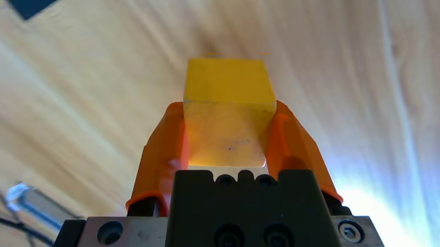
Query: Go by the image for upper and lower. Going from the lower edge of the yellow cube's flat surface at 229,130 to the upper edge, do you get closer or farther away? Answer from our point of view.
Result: closer
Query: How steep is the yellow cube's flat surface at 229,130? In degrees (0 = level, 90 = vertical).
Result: 3 degrees
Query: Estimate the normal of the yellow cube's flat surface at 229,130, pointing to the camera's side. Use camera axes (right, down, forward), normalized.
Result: [-0.01, 0.65, -0.76]
